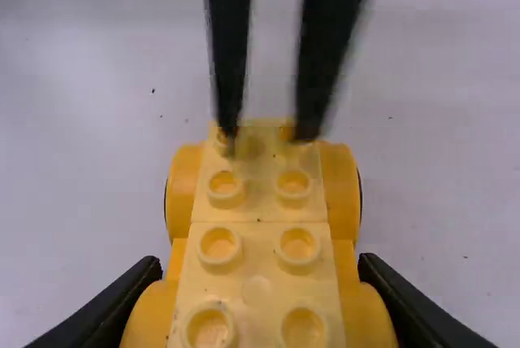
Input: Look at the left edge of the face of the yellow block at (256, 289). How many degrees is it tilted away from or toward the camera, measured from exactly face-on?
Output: away from the camera by 2 degrees
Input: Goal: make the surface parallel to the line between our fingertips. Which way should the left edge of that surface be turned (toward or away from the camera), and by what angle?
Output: turn it toward the camera by 1 degree
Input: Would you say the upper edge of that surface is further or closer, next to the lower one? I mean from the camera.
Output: further
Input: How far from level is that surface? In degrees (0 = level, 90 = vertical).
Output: 0 degrees
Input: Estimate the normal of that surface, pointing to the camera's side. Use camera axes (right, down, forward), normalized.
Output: (-0.03, -0.63, -0.77)
